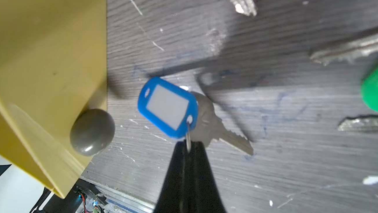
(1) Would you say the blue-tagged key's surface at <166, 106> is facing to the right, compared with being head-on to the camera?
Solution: No.
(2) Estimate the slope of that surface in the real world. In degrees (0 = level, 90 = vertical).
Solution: 52°.
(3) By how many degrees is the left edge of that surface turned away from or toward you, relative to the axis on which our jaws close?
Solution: 23° away from me.
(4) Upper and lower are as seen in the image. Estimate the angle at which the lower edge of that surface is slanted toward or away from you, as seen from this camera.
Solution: 3° toward me.
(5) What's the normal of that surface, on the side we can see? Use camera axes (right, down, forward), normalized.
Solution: [-0.42, -0.04, -0.91]
